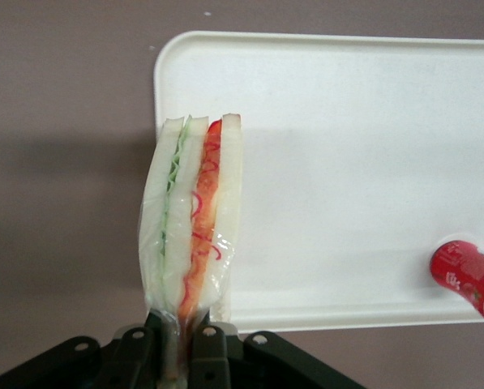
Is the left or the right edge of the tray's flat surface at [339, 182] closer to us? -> left
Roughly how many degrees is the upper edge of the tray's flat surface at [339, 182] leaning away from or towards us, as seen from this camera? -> towards by 12 degrees
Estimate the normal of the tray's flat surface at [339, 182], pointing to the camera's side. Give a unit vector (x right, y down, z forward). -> x=0.13, y=0.23, z=-0.97
